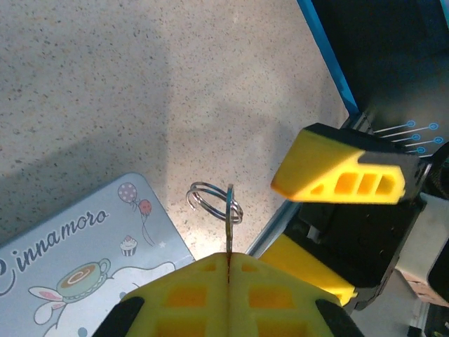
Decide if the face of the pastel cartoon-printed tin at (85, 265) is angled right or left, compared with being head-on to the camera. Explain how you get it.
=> Normal (right, down, forward): [0.61, -0.10, -0.79]
Result: Right
